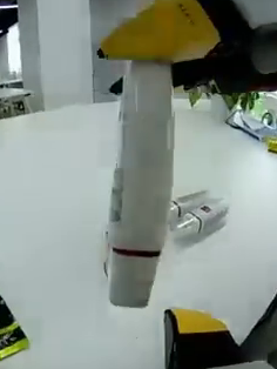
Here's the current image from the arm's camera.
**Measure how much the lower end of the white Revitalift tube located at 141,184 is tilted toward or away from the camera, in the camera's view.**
7 degrees away

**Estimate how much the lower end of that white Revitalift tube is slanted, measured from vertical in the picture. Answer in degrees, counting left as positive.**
5

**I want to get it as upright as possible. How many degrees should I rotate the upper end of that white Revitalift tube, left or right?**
0 degrees

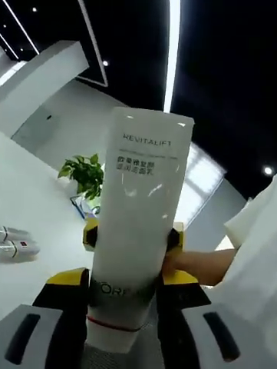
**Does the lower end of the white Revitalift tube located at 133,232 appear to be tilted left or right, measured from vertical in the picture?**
left

